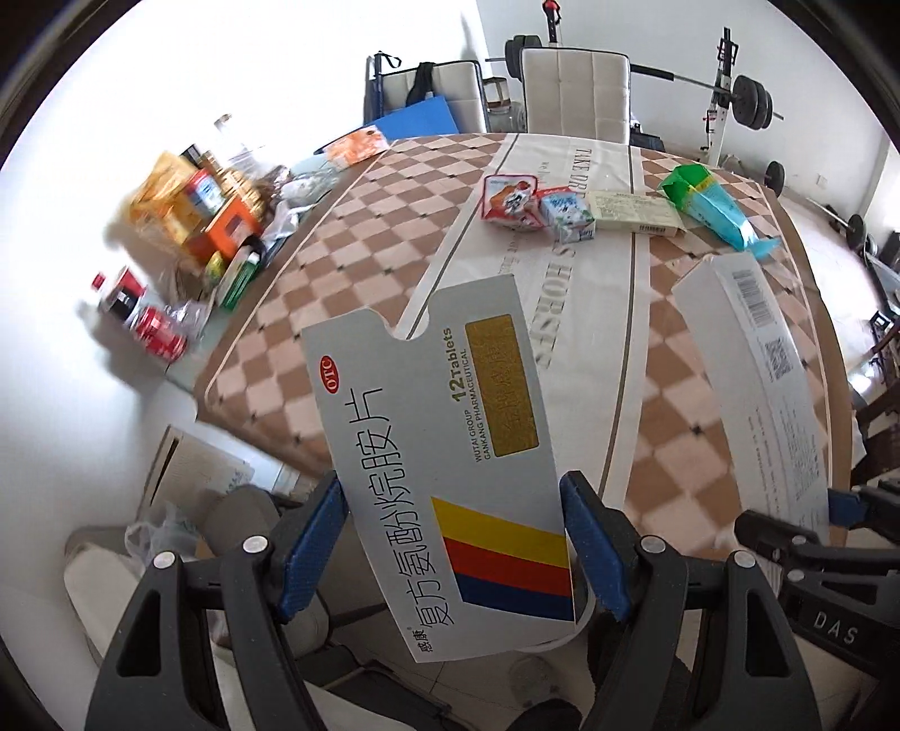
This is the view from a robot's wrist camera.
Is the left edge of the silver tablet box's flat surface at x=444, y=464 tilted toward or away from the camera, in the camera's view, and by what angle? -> away from the camera by 3°
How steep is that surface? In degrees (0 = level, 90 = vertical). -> 32°
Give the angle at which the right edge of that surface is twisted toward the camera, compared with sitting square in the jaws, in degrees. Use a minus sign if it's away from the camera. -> 2
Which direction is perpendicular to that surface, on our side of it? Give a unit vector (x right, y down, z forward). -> (-0.03, 0.01, -1.00)
